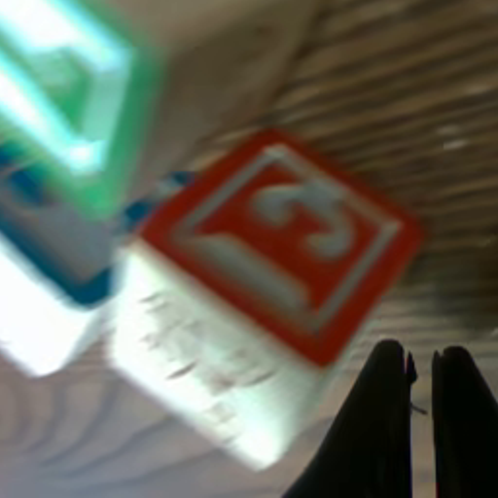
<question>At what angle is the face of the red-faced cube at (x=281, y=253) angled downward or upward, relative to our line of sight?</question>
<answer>Up by 31°</answer>
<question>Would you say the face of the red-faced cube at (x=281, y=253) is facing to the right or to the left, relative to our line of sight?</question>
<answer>Right</answer>
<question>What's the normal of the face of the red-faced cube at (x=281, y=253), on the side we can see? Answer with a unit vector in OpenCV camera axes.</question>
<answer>(0.19, -0.51, -0.84)</answer>
